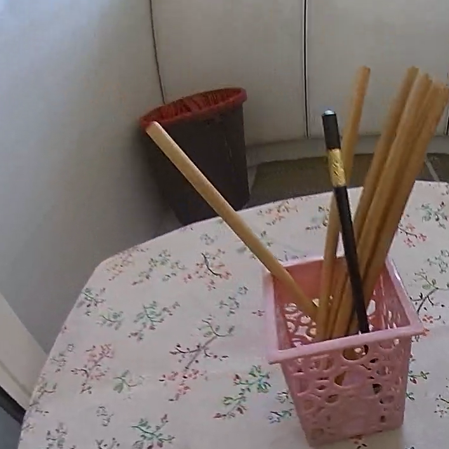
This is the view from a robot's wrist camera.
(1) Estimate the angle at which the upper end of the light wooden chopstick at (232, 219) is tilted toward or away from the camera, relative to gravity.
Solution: Away from the camera by 28 degrees
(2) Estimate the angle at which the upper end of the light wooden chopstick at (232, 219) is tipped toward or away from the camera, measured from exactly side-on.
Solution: Toward the camera by 2 degrees
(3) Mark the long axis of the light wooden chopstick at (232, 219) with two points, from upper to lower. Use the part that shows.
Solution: (149, 124) and (319, 316)
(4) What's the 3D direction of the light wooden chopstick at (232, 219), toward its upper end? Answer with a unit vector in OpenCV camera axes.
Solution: [-0.68, -0.74, -0.02]
